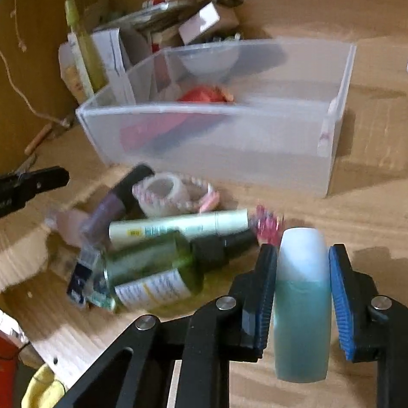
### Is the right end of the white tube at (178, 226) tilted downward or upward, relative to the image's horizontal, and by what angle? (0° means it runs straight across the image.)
Upward by 5°

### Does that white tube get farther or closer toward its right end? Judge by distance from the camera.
Closer

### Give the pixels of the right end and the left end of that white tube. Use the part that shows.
(248, 220) and (108, 232)

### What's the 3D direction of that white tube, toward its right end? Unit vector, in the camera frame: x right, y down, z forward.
(0.98, -0.10, -0.18)

